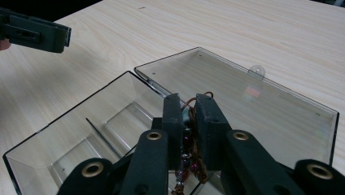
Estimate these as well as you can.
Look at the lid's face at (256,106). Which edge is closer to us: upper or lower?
lower
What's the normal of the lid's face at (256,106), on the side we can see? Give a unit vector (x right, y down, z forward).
(-0.07, -0.62, -0.78)
